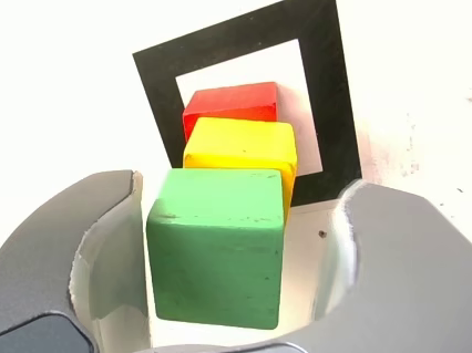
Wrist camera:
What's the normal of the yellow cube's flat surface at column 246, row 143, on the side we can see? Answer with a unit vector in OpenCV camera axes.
[0.09, -0.88, -0.46]

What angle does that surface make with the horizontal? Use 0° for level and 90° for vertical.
88 degrees

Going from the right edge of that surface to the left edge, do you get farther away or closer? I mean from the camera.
closer

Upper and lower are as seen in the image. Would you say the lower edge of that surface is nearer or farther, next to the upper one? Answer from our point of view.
nearer

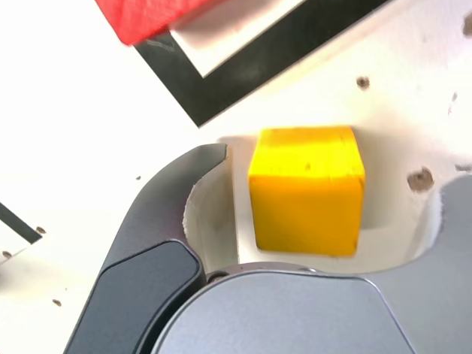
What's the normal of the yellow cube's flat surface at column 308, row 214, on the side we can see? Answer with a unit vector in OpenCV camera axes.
[-0.20, 0.47, -0.86]

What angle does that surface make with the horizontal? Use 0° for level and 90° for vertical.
5 degrees

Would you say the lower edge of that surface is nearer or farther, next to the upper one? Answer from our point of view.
farther

